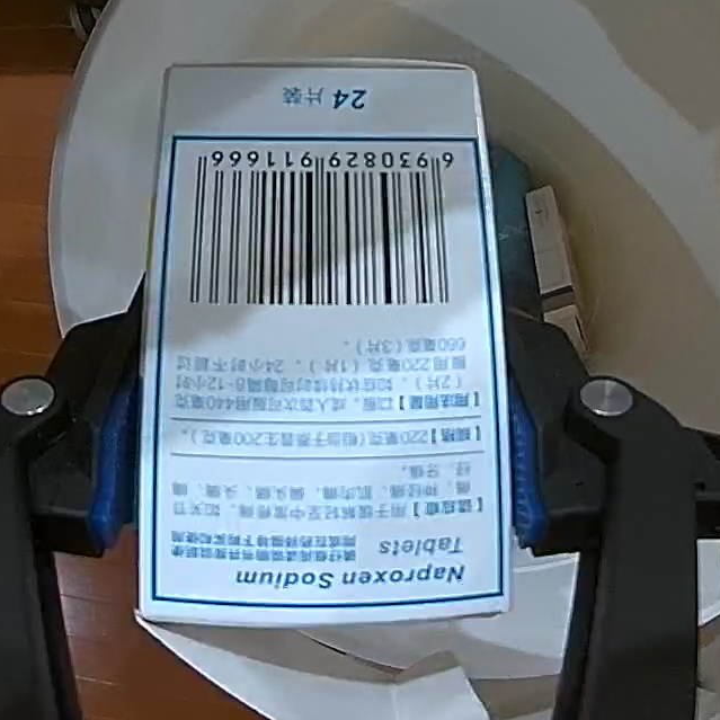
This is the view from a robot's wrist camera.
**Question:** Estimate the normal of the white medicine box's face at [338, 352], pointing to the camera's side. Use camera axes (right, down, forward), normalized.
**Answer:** x=0.05, y=-0.06, z=-1.00

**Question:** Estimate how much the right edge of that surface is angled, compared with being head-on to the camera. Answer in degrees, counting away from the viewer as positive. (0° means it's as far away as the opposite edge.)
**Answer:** 1

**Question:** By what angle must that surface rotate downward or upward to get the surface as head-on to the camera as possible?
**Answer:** Turn it 4 degrees down.

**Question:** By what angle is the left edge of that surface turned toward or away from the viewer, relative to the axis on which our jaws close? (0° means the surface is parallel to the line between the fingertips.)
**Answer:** 2 degrees away.

